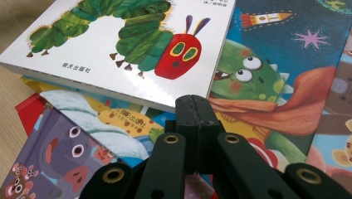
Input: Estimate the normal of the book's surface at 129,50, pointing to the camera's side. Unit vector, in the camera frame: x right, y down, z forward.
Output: (-0.11, -0.47, -0.88)
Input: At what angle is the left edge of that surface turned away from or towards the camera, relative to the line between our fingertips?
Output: 7 degrees away from the camera
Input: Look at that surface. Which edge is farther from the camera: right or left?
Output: the left edge
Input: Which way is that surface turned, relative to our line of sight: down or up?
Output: up
